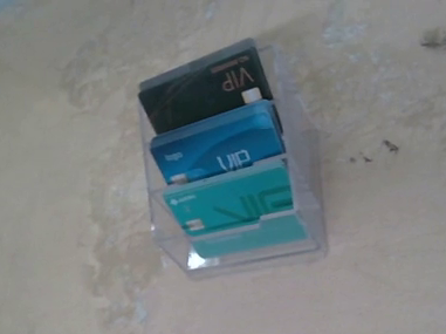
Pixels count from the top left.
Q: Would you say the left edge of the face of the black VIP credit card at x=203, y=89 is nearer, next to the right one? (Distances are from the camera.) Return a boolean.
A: false
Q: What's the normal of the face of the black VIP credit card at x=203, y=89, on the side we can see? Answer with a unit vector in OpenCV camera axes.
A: [-0.34, 0.33, -0.88]
